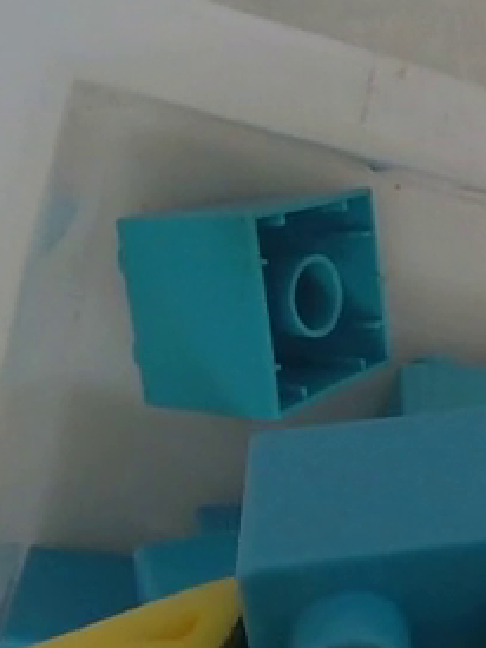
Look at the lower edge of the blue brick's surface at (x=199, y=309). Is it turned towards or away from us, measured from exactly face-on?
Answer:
away
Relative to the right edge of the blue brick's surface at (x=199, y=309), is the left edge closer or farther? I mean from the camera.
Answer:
farther
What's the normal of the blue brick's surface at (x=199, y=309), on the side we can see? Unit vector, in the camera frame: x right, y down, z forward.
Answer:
x=-0.65, y=0.25, z=-0.72
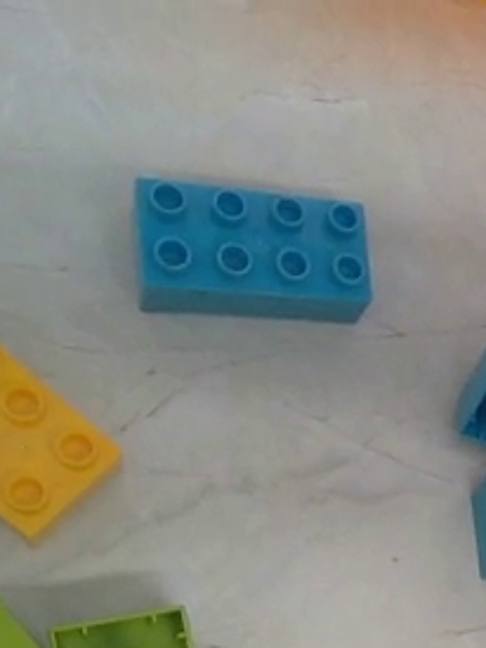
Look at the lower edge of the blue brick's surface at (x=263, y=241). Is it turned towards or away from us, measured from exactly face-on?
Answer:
towards
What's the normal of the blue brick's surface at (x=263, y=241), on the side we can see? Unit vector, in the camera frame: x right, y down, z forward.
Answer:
x=0.14, y=-0.35, z=-0.93
